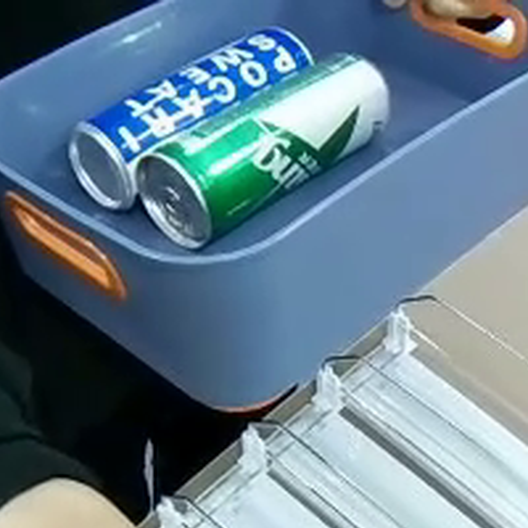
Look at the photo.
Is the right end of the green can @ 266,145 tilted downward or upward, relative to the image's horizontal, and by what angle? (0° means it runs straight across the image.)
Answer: upward by 30°
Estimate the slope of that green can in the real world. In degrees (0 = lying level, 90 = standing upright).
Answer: 0°
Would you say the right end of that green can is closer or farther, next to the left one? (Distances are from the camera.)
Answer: farther
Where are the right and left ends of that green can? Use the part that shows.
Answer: 384,80 and 150,216
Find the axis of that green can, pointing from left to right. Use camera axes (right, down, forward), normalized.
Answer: [0.73, -0.51, 0.46]
